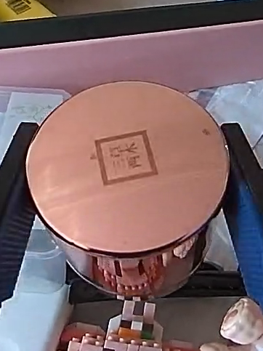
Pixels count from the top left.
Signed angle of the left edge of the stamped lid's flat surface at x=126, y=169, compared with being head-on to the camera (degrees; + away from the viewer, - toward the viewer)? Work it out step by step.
Normal (right, down, forward): x=-0.02, y=-0.46, z=-0.89
Result: 2
